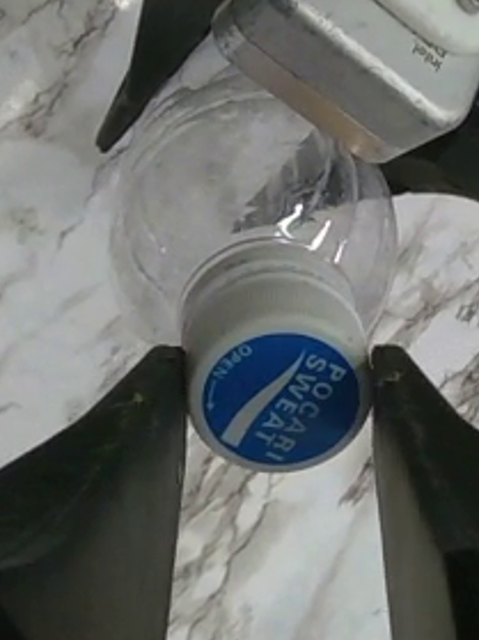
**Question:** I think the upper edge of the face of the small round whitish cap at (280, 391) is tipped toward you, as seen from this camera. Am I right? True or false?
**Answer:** True

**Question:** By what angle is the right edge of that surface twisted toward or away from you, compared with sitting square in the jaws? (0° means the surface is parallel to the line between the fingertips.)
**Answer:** Away from me by 4°

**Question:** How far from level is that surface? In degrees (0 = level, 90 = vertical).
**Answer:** 28°

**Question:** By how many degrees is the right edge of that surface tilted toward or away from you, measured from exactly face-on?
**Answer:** Away from me by 3°

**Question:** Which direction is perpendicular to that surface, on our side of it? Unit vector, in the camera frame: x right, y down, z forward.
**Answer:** (0.01, 0.52, -0.85)

